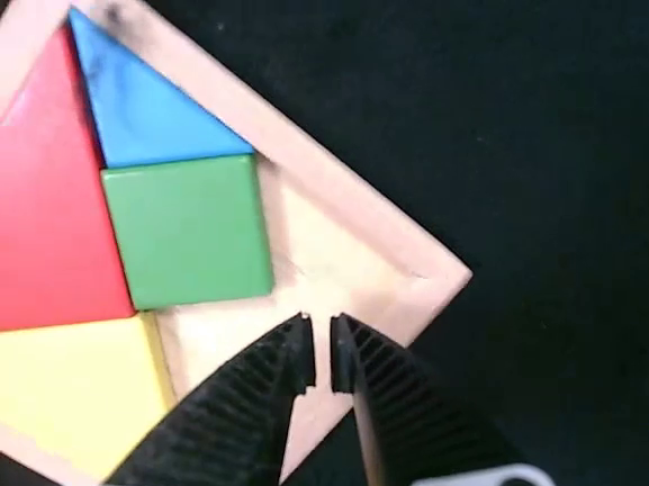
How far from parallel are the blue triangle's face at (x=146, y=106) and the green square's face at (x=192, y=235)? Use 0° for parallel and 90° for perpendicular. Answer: 2 degrees
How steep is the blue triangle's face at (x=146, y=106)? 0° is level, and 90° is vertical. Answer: 1 degree
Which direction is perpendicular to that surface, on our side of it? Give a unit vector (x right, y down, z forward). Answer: (-0.02, 0.24, -0.97)
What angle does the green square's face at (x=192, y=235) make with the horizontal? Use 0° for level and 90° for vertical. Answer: 2 degrees
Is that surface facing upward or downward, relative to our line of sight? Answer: downward
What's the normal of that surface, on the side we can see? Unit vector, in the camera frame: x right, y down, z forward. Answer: (-0.04, 0.25, -0.97)
